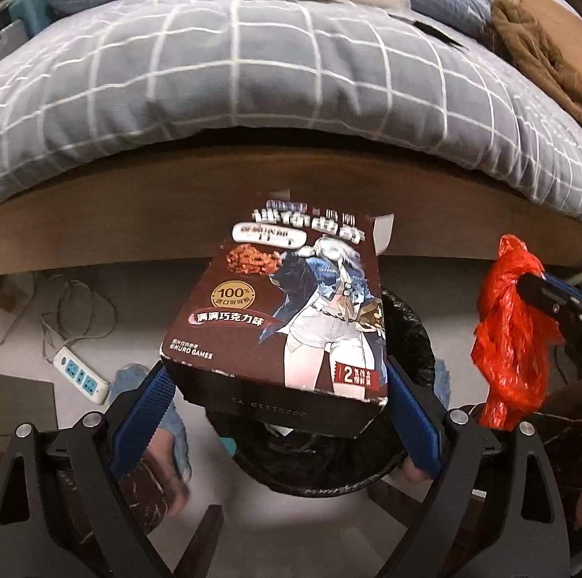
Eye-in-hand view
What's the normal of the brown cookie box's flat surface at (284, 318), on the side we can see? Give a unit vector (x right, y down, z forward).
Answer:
(0.10, -0.72, -0.69)
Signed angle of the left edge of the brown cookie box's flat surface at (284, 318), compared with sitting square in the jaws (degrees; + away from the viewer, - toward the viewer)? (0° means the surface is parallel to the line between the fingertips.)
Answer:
-3
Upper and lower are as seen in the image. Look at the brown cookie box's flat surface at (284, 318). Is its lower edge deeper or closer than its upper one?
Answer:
Closer
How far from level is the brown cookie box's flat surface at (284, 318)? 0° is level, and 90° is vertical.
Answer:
27 degrees
